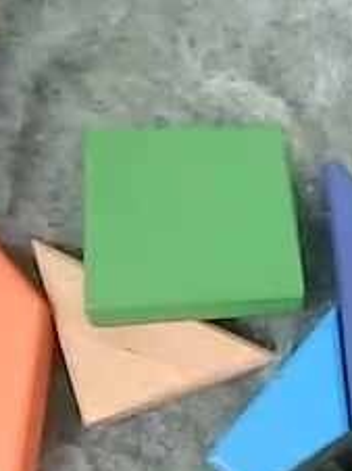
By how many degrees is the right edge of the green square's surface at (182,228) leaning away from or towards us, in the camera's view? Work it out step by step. Normal (right, down, forward): [-0.11, -0.39, -0.92]
Result: towards us by 6 degrees
